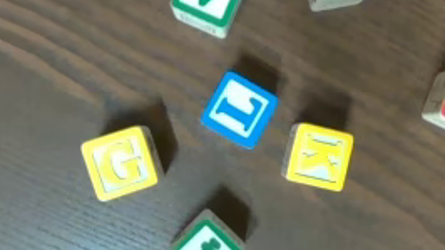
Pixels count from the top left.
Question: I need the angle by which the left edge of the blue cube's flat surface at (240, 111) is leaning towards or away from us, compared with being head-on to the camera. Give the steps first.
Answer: Normal (right, down, forward): [0.00, -0.02, -1.00]
Result: towards us by 2 degrees

